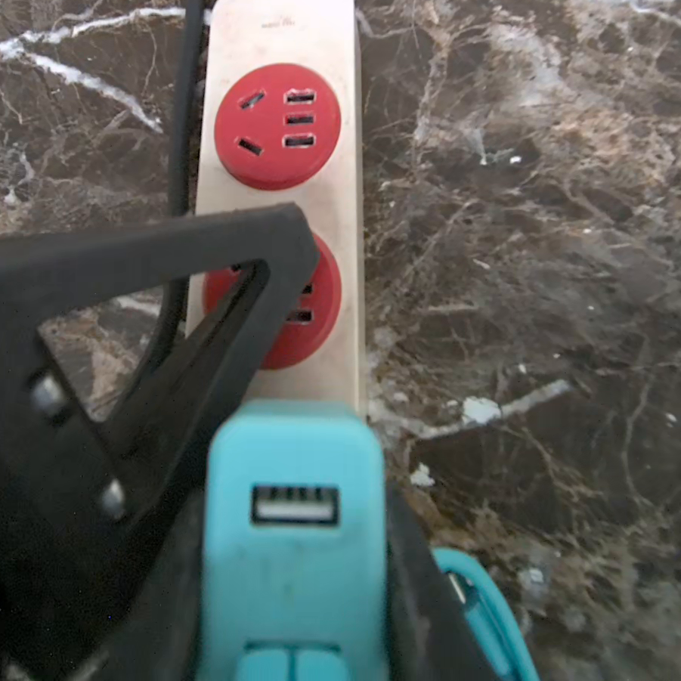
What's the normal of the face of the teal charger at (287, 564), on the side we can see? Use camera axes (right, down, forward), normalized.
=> [0.06, -0.01, -1.00]
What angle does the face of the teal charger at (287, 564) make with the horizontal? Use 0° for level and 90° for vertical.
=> 14°
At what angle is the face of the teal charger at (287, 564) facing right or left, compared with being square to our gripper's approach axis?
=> 2° left
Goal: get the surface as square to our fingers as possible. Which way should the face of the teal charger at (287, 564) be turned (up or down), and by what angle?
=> turn it 39° down
